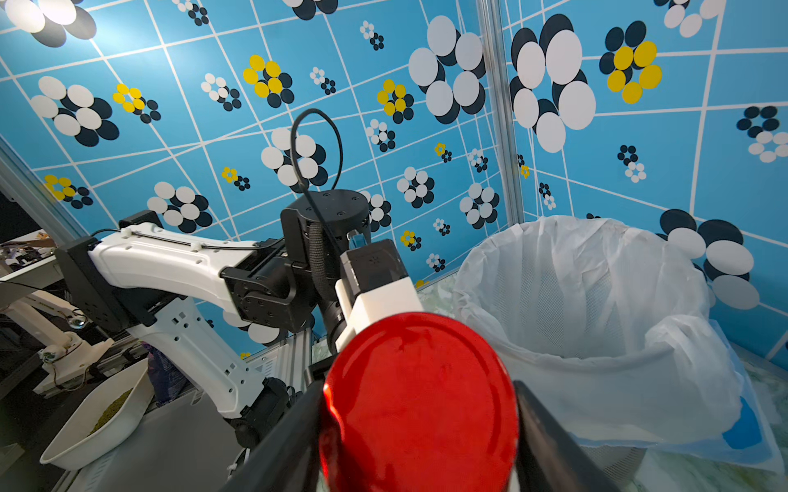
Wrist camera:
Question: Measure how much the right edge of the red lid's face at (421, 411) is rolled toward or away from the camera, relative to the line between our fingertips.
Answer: Toward by 3°

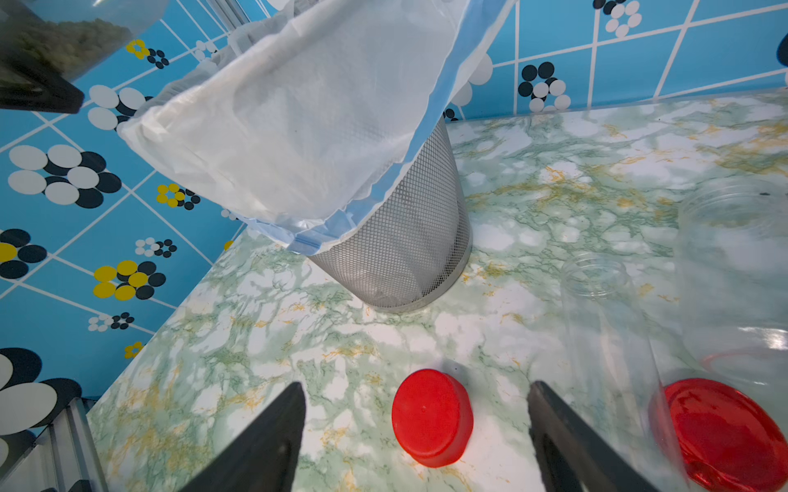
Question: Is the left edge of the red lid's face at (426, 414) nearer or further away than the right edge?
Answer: Further away

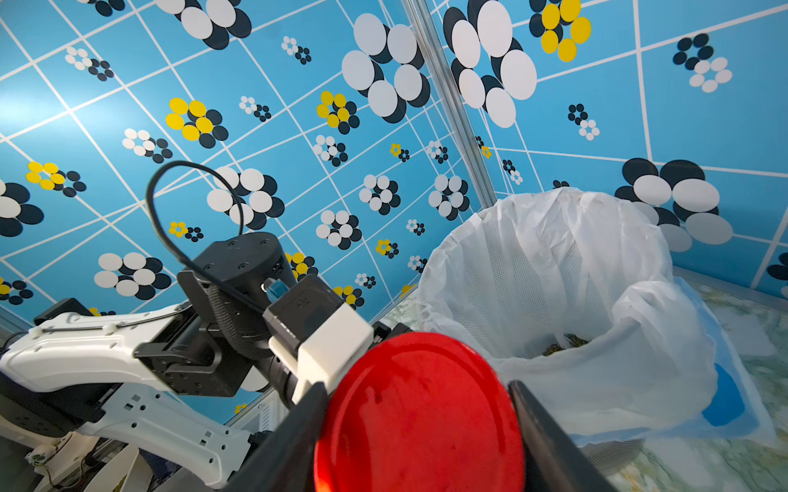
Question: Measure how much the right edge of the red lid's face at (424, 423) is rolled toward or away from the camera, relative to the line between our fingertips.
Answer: Toward by 5°

